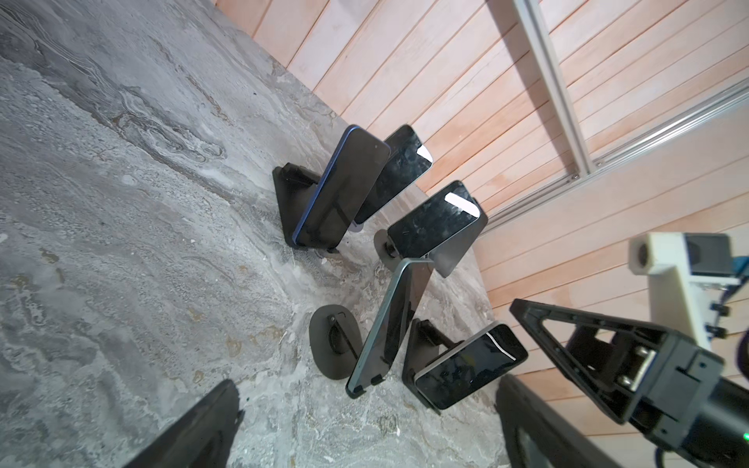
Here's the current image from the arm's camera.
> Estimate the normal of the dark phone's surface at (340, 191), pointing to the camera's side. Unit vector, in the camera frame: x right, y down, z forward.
x=0.57, y=0.60, z=-0.57
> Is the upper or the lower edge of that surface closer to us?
Upper
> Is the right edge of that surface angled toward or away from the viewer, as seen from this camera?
Away
